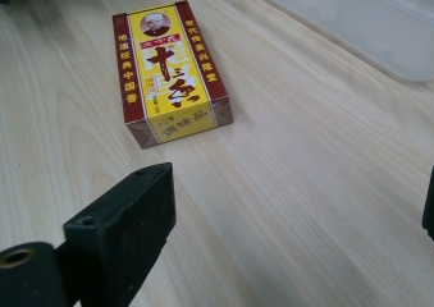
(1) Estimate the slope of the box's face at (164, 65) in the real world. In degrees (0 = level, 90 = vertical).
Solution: 1°
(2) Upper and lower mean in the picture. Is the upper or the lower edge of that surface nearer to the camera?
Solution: Lower
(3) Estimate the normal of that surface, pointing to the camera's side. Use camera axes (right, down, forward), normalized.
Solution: [-0.17, -0.56, -0.81]
